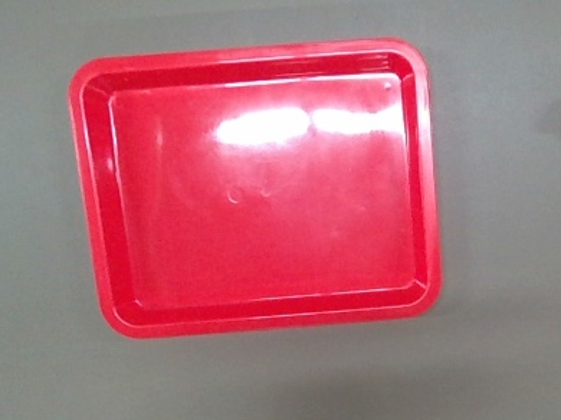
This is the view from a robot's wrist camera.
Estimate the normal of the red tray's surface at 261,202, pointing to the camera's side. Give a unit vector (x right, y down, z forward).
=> [-0.15, 0.03, -0.99]
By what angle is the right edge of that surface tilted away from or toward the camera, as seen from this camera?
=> Toward by 11 degrees.
